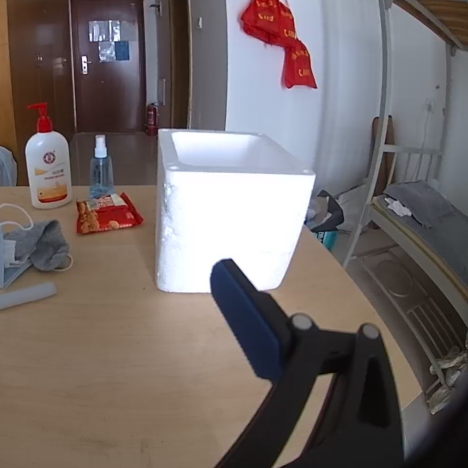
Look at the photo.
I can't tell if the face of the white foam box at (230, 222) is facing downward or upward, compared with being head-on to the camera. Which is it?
Down.
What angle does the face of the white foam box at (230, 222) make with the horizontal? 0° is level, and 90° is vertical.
90 degrees.
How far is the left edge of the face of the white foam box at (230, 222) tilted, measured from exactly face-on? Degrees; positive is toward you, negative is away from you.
16
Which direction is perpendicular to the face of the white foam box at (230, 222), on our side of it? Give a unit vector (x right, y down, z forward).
x=0.25, y=0.55, z=-0.80
